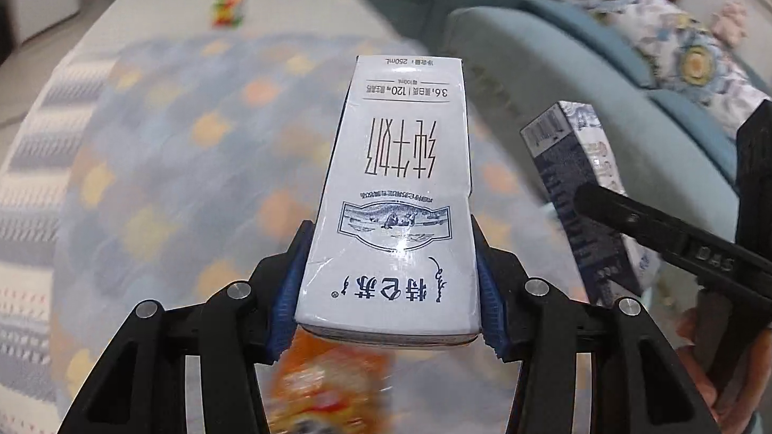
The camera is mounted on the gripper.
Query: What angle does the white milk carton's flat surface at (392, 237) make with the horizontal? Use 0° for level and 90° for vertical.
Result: 18°
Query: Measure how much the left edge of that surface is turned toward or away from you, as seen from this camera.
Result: Away from me by 1°
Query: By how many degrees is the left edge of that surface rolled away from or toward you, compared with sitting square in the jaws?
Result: Away from me by 2°
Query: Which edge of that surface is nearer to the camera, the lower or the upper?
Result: The lower edge
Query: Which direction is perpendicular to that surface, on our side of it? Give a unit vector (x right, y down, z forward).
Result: x=-0.04, y=-0.50, z=-0.86
